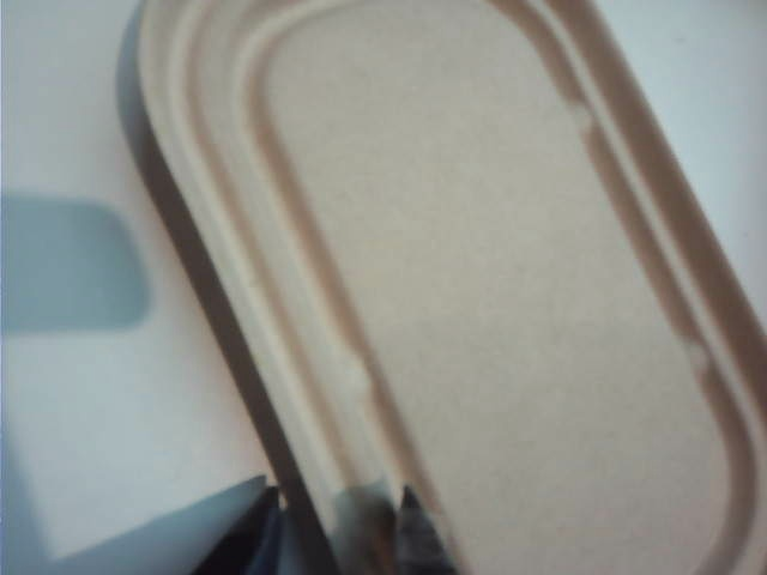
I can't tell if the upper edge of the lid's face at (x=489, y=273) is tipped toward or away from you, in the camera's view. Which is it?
Away.
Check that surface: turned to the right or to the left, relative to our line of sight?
Right.
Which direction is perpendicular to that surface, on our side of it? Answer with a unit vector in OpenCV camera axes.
x=0.34, y=-0.19, z=-0.92
